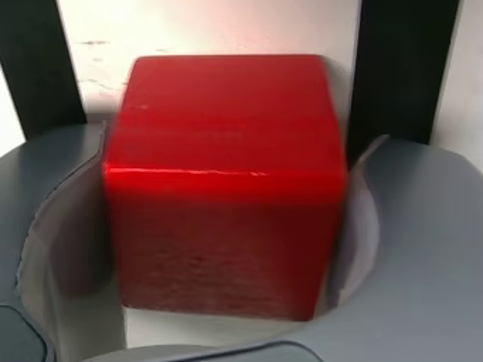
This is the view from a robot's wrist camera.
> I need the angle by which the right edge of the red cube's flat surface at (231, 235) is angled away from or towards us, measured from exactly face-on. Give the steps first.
Normal (right, down, forward): x=-0.02, y=0.62, z=-0.78
Result: 3° towards
